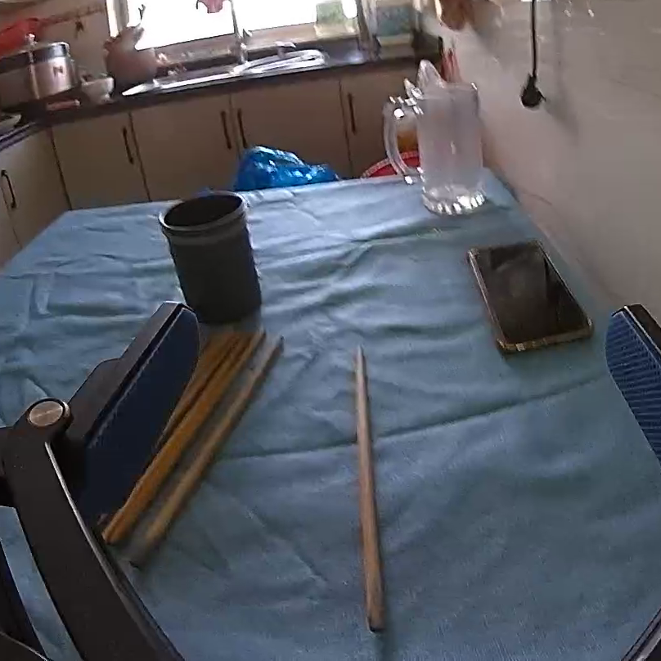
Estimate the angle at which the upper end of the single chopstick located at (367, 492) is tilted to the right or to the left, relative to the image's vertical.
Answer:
3 deg left
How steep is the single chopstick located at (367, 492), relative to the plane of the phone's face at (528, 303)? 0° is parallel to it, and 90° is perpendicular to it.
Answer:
3 deg
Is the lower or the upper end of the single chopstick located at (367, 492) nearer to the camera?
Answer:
lower
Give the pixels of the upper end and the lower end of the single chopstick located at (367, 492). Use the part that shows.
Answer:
(360, 347) and (377, 632)
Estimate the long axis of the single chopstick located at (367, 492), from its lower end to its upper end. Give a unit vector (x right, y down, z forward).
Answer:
x=0.04, y=-0.58, z=0.82
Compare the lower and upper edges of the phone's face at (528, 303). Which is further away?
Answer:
upper
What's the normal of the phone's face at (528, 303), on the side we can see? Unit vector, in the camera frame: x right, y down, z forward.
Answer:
x=-0.20, y=-0.78, z=-0.59
